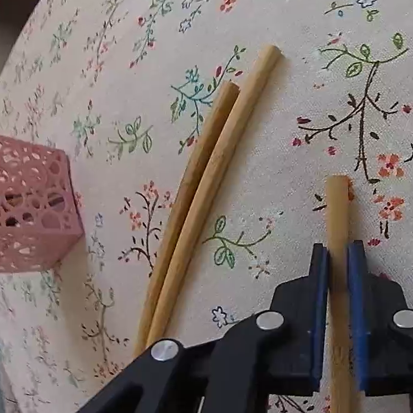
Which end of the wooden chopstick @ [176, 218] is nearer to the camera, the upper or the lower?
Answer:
The upper end
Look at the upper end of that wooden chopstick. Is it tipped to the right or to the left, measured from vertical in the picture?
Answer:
To the right
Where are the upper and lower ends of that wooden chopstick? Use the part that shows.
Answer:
[233, 83] and [137, 358]
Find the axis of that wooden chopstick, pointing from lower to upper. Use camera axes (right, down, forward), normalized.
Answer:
[0.36, -0.90, -0.22]
